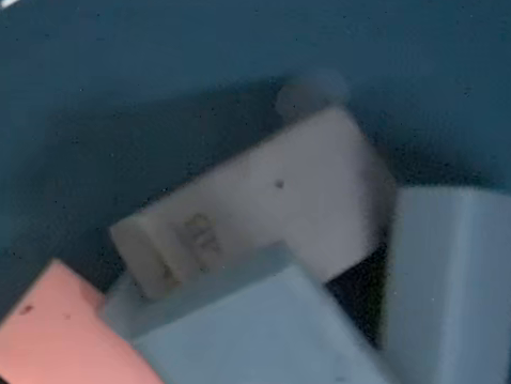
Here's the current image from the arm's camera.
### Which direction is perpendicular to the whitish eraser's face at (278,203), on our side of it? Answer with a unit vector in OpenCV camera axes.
(0.55, -0.24, -0.80)

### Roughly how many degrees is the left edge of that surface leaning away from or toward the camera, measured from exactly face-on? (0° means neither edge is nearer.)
toward by 36 degrees

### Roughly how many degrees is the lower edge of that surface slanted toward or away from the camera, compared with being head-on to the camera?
toward by 16 degrees

